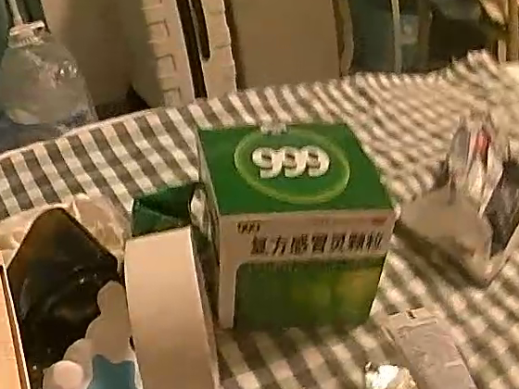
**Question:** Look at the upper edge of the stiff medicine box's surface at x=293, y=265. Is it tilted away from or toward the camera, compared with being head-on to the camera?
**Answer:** Toward the camera.

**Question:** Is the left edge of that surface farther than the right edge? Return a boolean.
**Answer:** False

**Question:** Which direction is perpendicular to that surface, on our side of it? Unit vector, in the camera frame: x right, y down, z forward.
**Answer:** [0.20, 0.57, -0.80]

